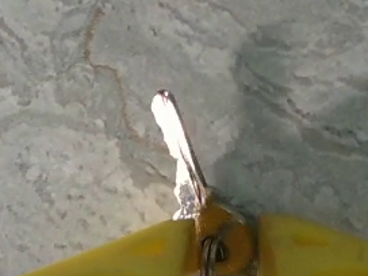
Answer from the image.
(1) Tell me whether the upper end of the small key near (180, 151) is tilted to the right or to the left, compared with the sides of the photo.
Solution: Left
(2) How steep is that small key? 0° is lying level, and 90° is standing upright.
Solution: 3°
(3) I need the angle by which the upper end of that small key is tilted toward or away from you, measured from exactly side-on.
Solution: 5° toward
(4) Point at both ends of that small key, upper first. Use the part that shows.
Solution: (160, 90) and (201, 214)
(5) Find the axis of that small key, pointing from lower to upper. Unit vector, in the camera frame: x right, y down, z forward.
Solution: (-0.32, -0.94, -0.06)
